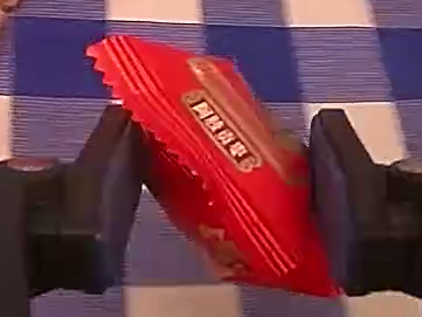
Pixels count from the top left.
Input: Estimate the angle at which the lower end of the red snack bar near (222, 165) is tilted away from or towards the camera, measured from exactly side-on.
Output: 11 degrees towards the camera
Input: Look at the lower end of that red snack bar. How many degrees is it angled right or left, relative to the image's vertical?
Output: 33 degrees right
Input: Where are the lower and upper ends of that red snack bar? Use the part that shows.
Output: (319, 308) and (128, 19)
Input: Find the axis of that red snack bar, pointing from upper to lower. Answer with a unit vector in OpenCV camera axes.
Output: [0.53, 0.82, -0.19]
